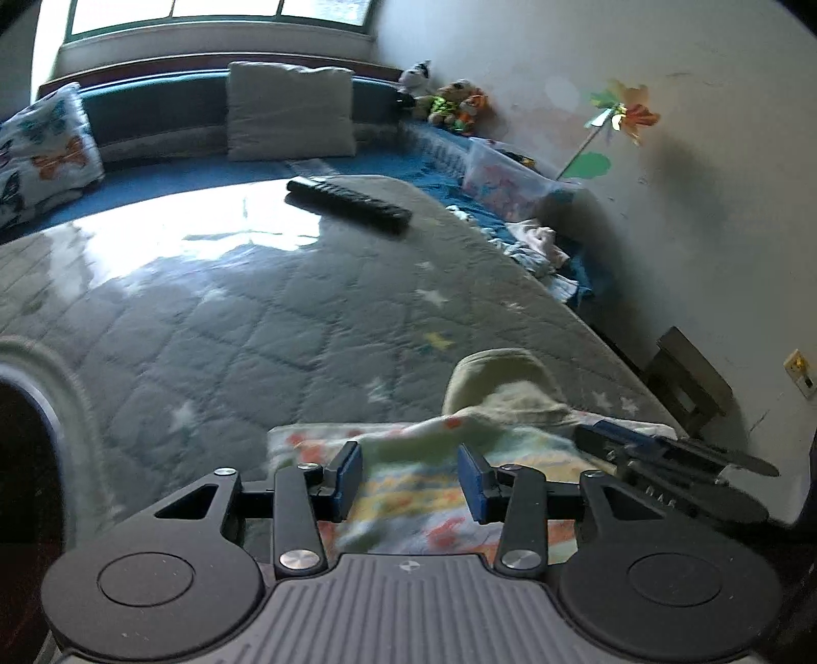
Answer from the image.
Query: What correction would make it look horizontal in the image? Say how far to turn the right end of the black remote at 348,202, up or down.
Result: turn it 19 degrees up
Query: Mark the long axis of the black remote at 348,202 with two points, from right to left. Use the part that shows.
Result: 408,225 and 287,183
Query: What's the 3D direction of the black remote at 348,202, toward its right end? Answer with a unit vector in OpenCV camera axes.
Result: [0.92, 0.40, -0.06]
